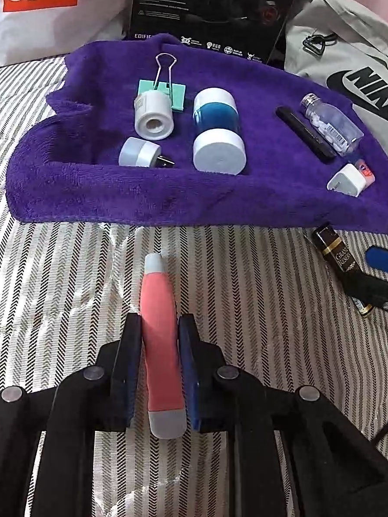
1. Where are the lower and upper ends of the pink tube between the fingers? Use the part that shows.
170,438 and 153,253
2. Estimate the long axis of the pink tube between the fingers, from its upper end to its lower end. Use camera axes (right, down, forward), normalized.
(0.14, 0.91, -0.39)
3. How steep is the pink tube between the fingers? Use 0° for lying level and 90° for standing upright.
0°
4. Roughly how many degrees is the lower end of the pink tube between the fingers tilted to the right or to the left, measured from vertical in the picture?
to the right by 5°
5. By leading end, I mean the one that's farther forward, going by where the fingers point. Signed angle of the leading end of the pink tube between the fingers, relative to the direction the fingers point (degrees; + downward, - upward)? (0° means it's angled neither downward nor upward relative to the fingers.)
-50
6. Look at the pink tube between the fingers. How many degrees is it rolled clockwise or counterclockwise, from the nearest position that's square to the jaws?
counterclockwise by 7°
